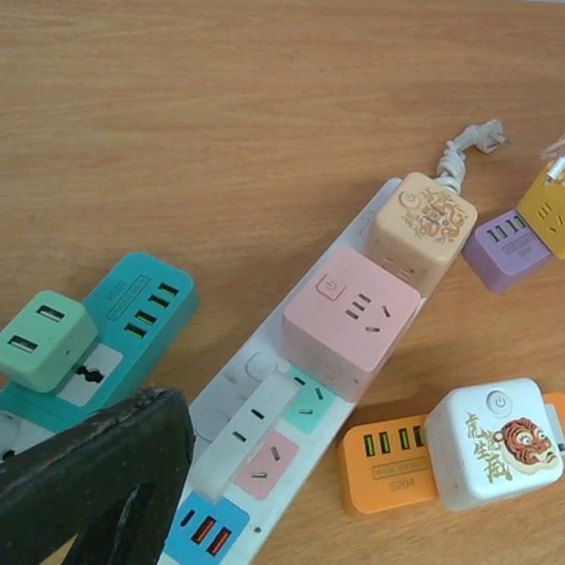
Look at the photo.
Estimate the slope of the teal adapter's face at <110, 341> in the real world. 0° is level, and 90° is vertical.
2°.

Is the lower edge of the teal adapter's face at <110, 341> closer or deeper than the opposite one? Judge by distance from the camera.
Closer.

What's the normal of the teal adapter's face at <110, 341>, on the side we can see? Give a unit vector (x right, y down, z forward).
(0.07, -0.45, -0.89)

